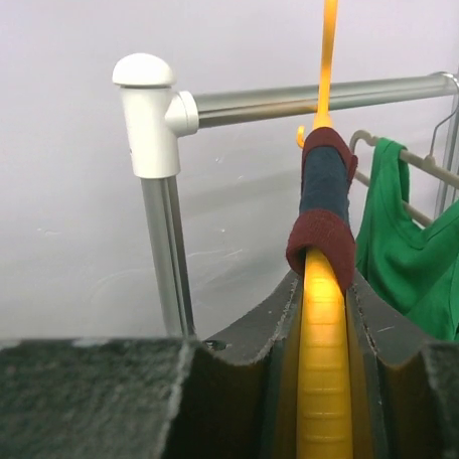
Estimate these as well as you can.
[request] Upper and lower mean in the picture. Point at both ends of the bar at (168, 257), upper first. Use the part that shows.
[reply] (158, 177) and (180, 338)
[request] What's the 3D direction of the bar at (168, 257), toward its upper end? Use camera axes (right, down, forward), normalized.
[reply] (-0.04, -0.89, -0.45)
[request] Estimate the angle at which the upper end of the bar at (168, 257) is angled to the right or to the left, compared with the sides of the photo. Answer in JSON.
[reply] {"direction": "left", "degrees": 8}
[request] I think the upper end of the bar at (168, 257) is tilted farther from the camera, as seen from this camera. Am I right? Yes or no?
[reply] no
